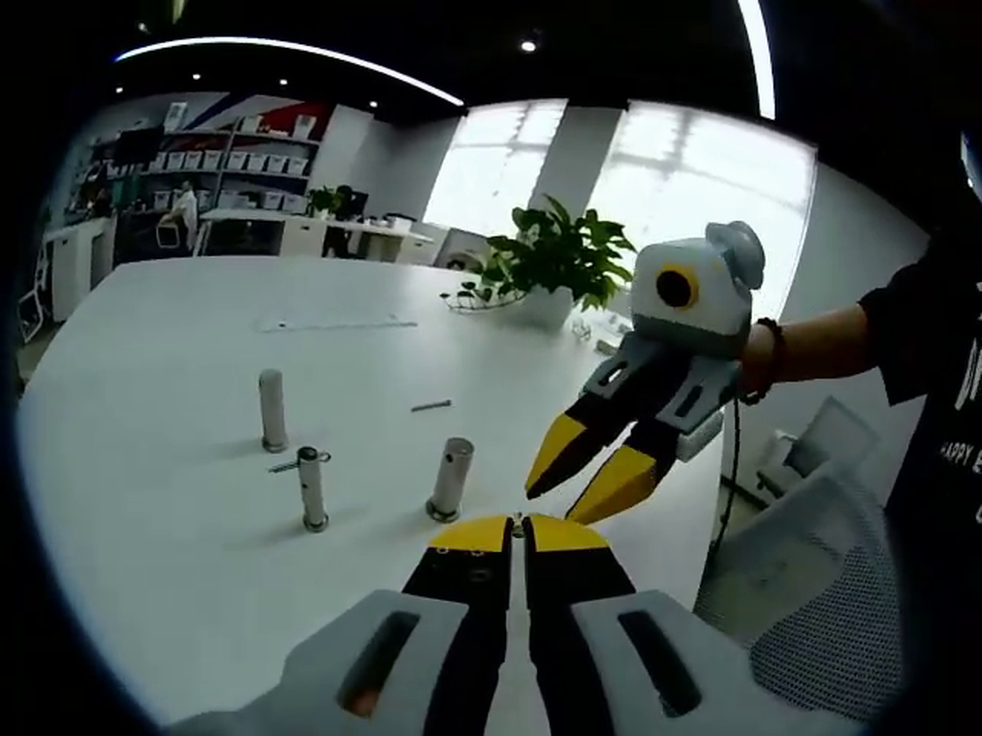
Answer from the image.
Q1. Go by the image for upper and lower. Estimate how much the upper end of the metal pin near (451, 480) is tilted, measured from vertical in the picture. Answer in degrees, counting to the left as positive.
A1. -16

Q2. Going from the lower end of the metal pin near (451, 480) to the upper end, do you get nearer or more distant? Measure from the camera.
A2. nearer

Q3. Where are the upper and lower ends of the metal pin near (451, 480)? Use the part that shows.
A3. (463, 438) and (439, 521)

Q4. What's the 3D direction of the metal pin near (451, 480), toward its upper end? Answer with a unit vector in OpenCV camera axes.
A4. [0.28, -0.89, -0.36]

